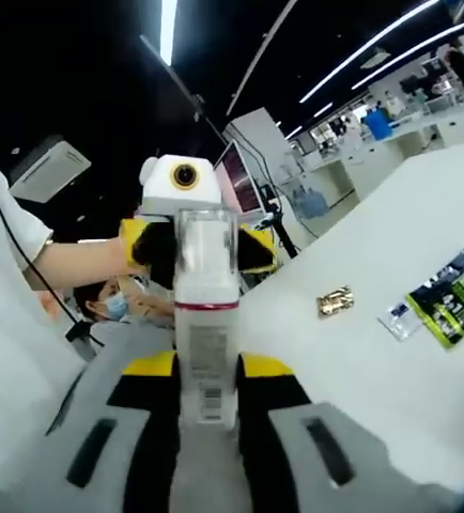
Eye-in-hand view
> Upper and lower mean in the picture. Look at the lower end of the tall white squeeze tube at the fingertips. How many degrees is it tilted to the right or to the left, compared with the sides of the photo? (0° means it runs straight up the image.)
Right by 1°
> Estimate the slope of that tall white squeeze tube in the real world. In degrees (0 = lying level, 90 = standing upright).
56°
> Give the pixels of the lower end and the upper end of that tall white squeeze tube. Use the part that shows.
(210, 429) and (205, 210)
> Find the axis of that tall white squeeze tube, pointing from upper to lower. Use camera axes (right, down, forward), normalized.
x=0.03, y=1.00, z=-0.08
